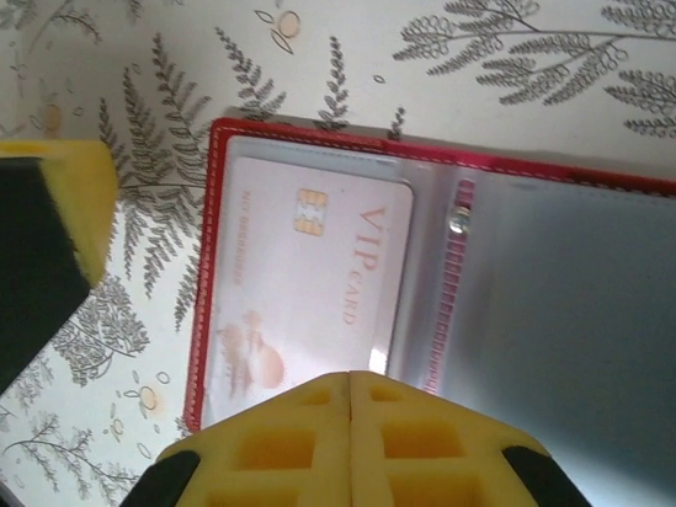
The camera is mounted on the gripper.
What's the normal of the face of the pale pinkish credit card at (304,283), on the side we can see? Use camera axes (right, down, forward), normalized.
(-0.46, 0.10, -0.88)
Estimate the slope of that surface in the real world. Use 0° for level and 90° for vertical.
5 degrees
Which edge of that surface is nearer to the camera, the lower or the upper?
the upper edge
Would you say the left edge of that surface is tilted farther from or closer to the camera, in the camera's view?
farther from the camera
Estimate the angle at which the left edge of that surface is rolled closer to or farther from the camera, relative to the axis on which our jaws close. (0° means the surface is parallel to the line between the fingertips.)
27 degrees farther from the camera
